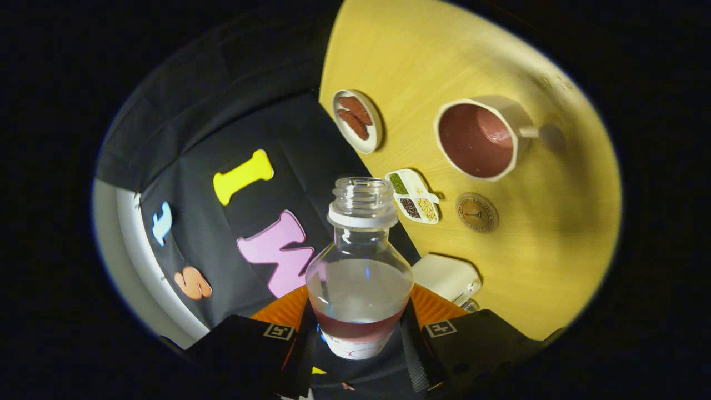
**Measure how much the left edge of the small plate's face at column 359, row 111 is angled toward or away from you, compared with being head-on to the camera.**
Away from me by 61°.

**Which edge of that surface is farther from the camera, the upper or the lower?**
The lower edge.

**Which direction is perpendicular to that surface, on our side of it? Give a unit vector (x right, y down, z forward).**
[-0.85, 0.47, -0.24]

